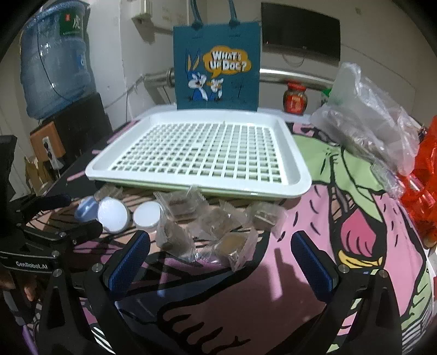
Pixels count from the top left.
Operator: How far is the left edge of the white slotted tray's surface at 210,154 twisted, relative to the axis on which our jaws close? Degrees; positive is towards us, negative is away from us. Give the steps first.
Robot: Normal (right, down, forward): (-0.02, -0.77, -0.64)
Line between the fingertips: (1.00, 0.00, 0.00)
Result: -1
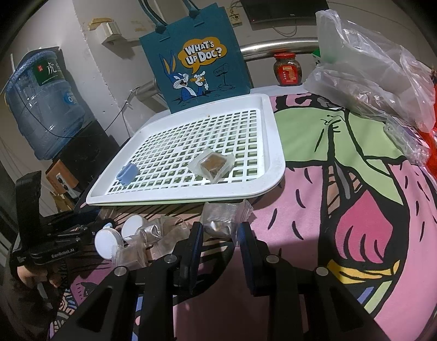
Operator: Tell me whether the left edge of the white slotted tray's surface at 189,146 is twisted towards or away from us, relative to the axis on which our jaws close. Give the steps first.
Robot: Normal (right, down, forward): (-0.31, -0.73, -0.61)
Line between the fingertips: (1.00, 0.00, 0.00)
Result: away
